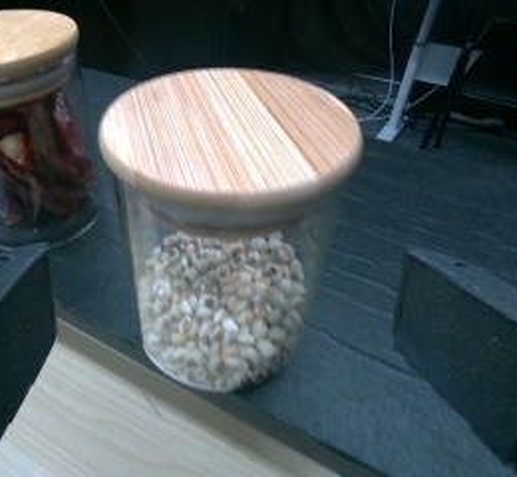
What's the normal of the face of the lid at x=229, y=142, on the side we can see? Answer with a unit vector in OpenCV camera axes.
[0.09, -0.73, -0.68]
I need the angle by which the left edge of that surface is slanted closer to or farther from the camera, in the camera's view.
closer to the camera by 4°
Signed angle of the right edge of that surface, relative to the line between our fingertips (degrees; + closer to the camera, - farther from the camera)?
2
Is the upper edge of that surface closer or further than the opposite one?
further
